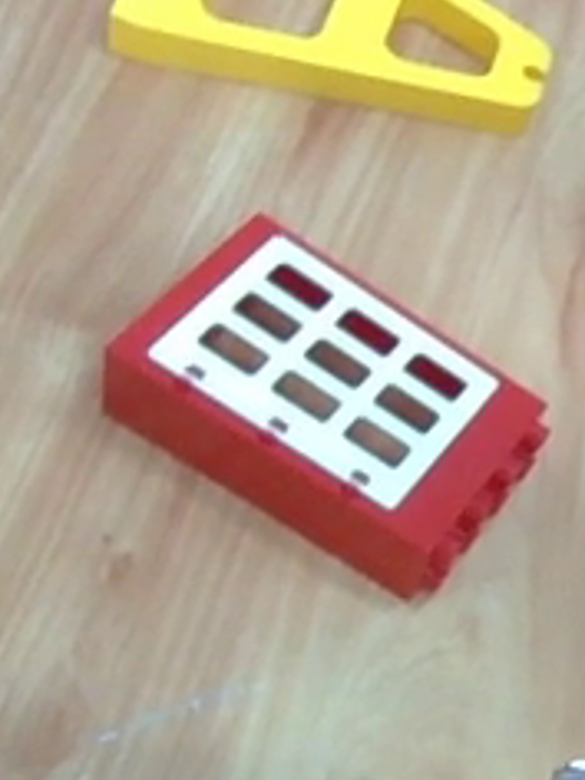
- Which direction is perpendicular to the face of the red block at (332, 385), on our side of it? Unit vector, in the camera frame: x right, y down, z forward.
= x=0.12, y=-0.52, z=-0.85
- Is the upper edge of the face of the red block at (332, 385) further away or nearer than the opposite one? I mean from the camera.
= further away
